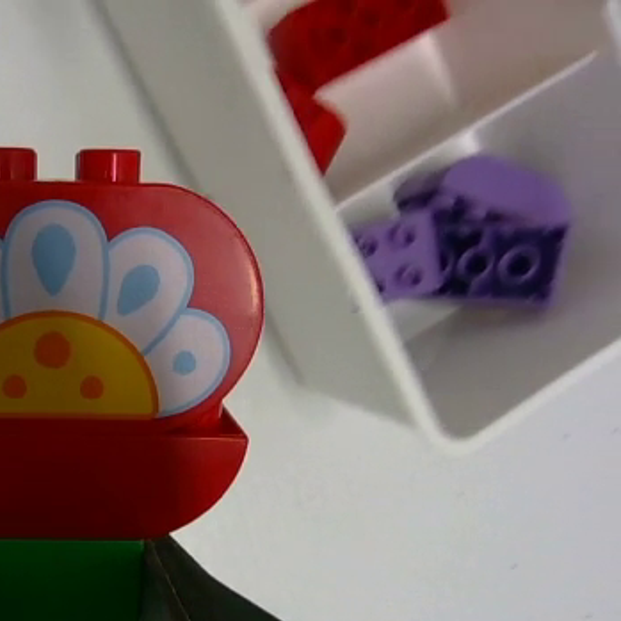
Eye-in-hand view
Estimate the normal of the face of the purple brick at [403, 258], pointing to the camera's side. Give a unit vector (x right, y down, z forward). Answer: (0.49, -0.06, -0.87)
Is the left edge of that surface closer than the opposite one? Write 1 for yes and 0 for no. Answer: 1
